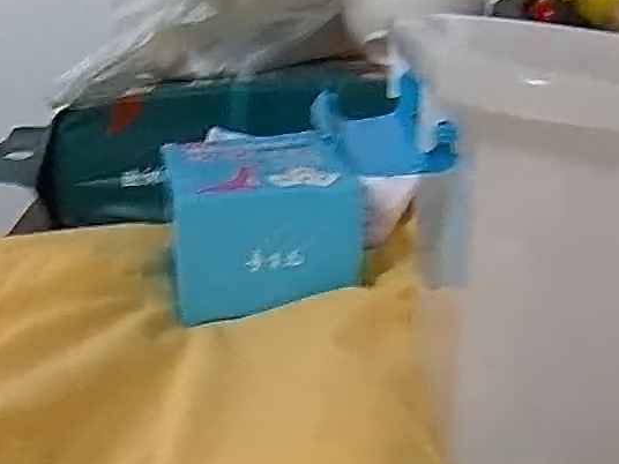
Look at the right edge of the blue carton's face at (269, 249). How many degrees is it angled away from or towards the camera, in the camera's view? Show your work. Normal (right, down, forward): x=0.19, y=0.27, z=-0.94
Result: 9 degrees away
